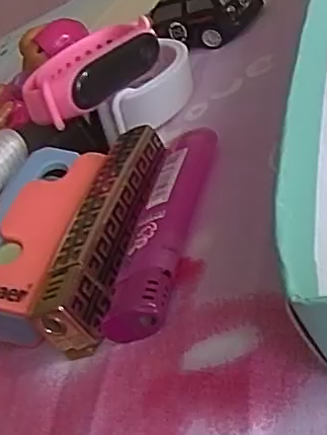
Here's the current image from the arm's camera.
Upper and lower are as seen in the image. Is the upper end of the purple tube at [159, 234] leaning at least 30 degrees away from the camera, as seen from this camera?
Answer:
yes
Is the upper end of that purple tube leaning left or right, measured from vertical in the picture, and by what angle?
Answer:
right by 18 degrees
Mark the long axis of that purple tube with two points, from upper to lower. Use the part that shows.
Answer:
[200, 126] and [127, 345]
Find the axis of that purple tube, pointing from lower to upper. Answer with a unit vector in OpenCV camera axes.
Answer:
[0.23, -0.69, 0.69]
